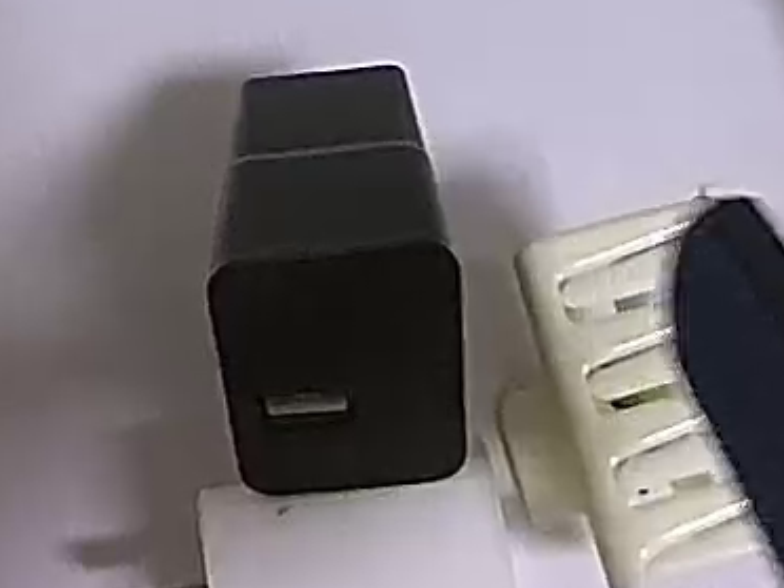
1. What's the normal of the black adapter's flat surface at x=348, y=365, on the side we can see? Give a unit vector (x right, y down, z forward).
(0.10, 0.58, -0.81)
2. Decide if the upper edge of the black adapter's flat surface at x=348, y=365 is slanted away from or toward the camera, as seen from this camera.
Toward the camera.
